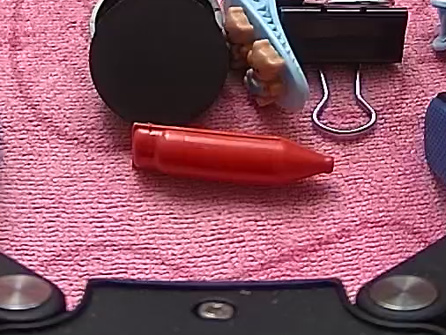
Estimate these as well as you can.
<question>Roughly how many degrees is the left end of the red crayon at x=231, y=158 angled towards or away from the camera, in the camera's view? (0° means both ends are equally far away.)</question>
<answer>3 deg away</answer>
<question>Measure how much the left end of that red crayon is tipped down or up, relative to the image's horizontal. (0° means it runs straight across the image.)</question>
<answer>5 deg up</answer>
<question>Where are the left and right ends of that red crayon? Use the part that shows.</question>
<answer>x=128, y=147 and x=333, y=166</answer>
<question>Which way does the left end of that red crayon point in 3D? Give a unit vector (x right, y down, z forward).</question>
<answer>x=-0.99, y=-0.10, z=0.07</answer>
